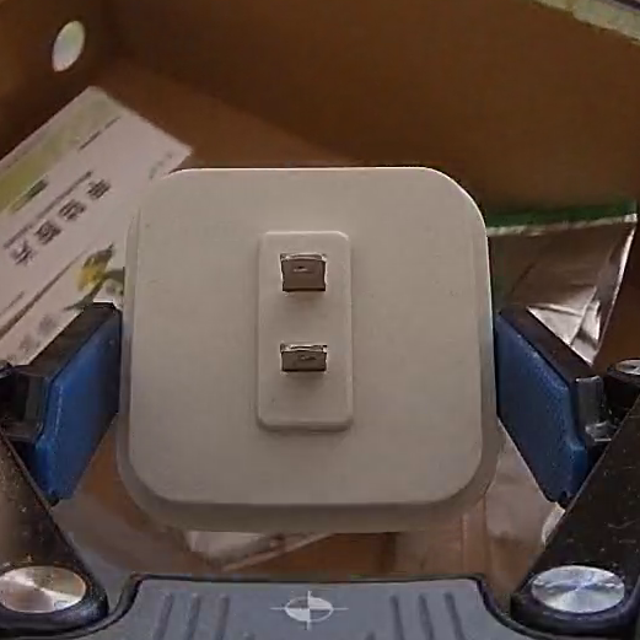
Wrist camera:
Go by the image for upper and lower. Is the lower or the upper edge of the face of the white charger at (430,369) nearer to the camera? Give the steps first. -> Normal (right, down, forward): (-0.04, -0.20, -0.98)
Result: lower
